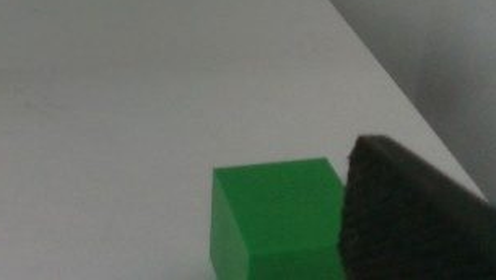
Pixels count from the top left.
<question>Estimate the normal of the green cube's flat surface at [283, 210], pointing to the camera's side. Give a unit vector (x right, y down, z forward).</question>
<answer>[0.05, -0.81, -0.59]</answer>
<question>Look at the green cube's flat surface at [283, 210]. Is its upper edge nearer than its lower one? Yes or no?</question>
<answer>no</answer>
